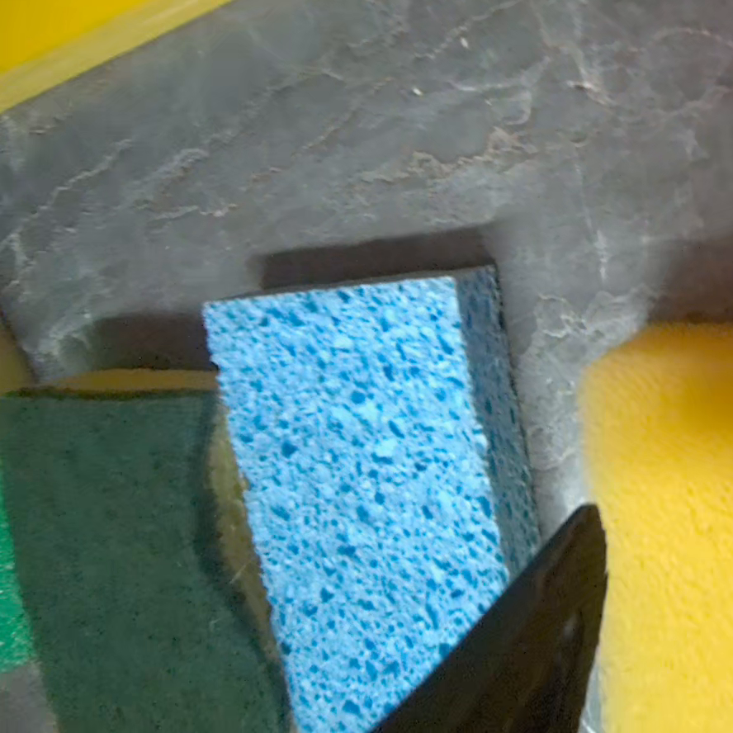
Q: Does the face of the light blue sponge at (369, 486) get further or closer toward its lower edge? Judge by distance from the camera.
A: Further
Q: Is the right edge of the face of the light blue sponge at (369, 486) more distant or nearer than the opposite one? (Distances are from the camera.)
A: Nearer
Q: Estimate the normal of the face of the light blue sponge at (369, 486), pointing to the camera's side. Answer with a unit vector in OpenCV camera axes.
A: (-0.69, 0.29, -0.66)
